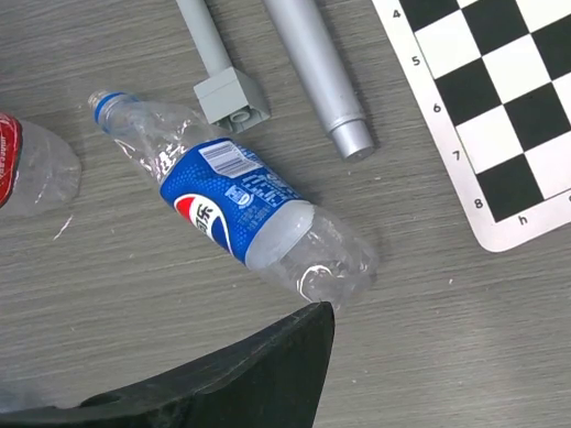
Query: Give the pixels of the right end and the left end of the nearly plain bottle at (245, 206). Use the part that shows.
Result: (359, 297) and (98, 89)
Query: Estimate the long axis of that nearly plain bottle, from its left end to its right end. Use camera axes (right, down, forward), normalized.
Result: [0.67, 0.56, -0.49]
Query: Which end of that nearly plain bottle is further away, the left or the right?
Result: The left end
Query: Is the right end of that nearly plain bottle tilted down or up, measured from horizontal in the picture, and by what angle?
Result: Down by 39 degrees
